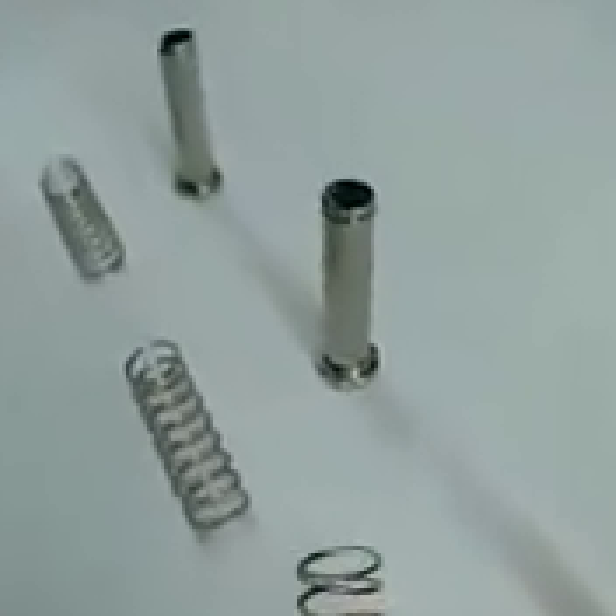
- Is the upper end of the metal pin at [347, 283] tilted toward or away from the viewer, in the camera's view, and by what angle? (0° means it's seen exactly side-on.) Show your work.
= Ends: upper [347, 180]; lower [347, 386]
Axis, lower to upper (right, down, forward): (-0.04, -0.68, -0.74)
Result: 47° toward
